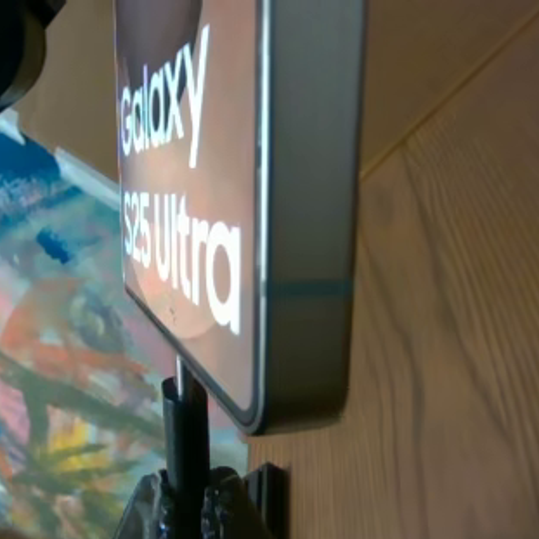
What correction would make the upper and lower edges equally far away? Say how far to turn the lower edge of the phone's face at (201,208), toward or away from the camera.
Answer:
Turn it toward the camera by 1 degree.
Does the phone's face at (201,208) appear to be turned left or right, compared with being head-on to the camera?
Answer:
Left.
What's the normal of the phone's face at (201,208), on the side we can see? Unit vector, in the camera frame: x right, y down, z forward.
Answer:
(-0.92, 0.03, -0.39)
